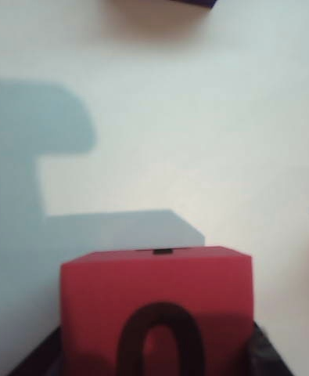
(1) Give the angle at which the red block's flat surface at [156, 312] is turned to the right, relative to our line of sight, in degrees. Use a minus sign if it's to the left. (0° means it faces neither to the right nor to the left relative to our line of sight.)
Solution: 0
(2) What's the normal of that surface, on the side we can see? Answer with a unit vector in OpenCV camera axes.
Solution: (-0.01, -0.08, -1.00)
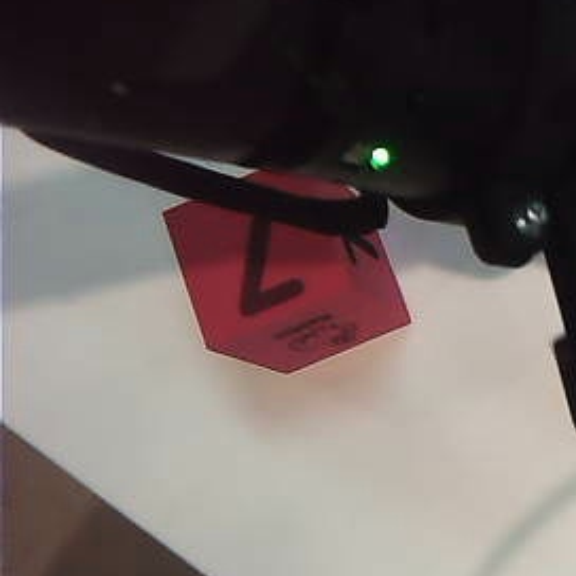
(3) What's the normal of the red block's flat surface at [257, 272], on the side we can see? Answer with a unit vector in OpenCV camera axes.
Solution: (-0.44, -0.23, -0.87)
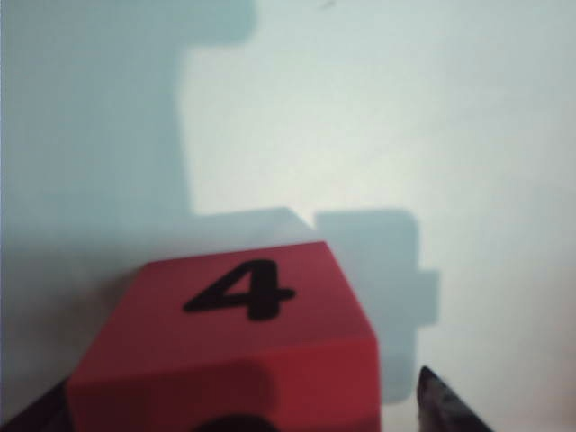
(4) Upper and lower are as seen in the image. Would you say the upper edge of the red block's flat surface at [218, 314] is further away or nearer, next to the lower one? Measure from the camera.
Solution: Further away
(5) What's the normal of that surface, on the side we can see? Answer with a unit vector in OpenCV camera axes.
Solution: (-0.10, -0.95, -0.28)
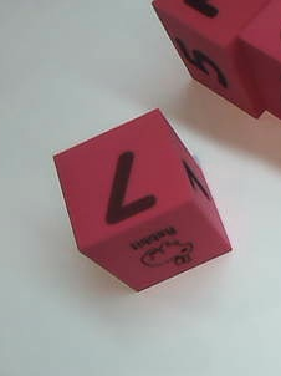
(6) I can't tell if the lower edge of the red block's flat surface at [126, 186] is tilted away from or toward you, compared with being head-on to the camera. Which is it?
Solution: Toward
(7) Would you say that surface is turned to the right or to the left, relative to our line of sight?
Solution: Left
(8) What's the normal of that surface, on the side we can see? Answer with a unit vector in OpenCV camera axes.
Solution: (-0.41, -0.49, -0.77)
